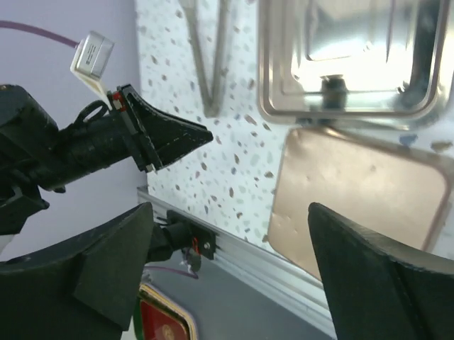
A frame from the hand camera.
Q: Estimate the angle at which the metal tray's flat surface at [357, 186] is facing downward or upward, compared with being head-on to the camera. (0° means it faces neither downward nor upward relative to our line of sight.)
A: 11° down
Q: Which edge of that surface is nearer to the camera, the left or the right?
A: right
